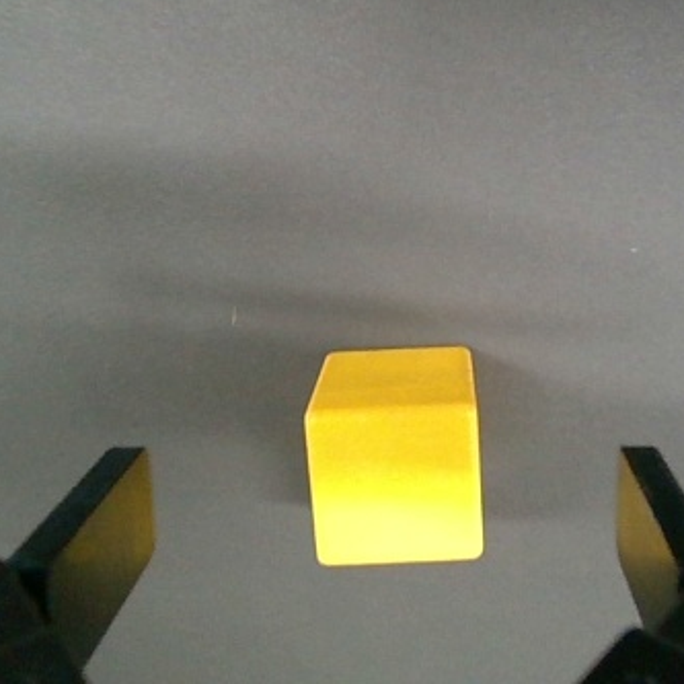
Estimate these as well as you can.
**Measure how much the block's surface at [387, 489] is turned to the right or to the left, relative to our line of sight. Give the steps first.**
Normal (right, down, forward): x=-0.06, y=0.32, z=-0.95
Result: 0 degrees

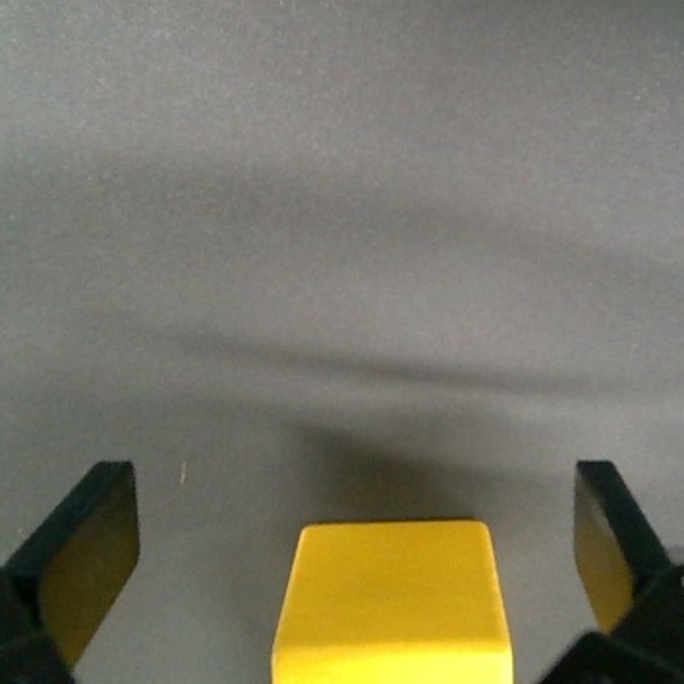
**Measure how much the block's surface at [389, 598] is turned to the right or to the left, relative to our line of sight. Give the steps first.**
Normal (right, down, forward): x=-0.03, y=-0.95, z=-0.32
Result: 2 degrees to the left

